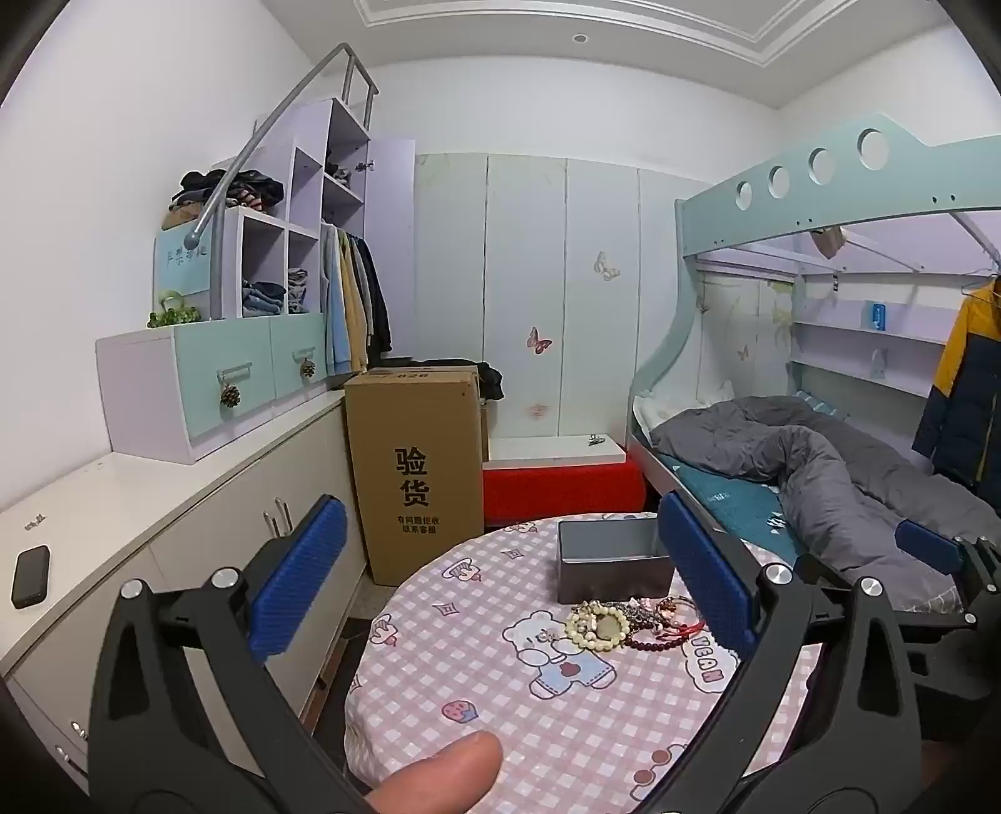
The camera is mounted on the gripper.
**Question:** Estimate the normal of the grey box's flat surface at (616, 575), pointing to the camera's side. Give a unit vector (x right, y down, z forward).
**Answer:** [-0.09, 0.25, -0.96]

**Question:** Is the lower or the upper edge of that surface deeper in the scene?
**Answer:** lower

